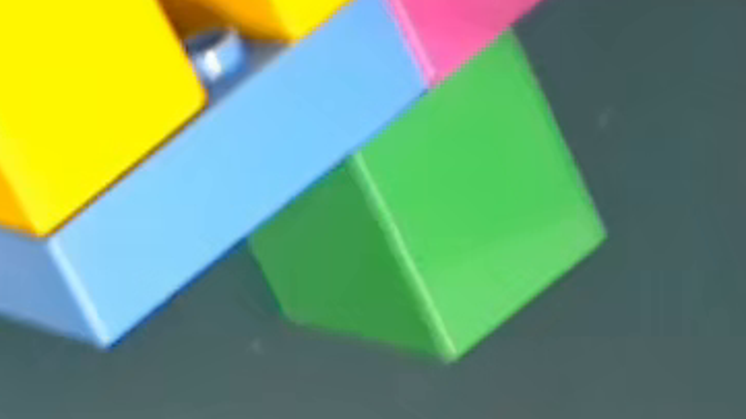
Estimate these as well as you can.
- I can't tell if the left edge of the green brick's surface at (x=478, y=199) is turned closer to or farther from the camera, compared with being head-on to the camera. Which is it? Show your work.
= Normal (right, down, forward): (0.69, 0.19, -0.70)
Result: Closer
